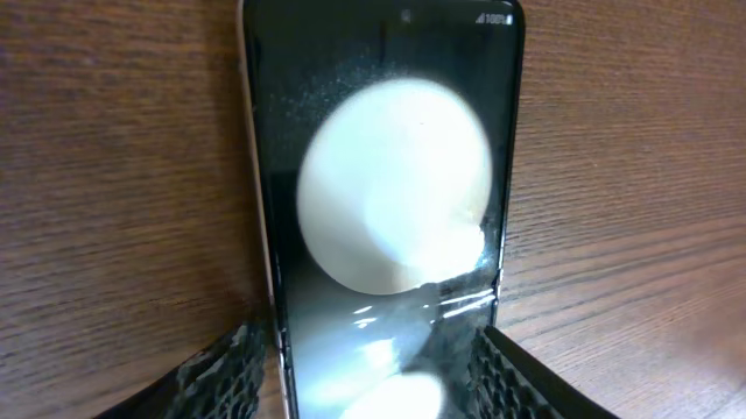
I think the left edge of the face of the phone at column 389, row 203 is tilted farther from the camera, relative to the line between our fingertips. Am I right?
No.

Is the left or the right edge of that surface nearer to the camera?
The left edge.

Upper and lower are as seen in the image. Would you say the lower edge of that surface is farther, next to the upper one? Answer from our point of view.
Yes.

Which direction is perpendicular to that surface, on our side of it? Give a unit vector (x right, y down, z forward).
x=0.40, y=0.29, z=-0.87

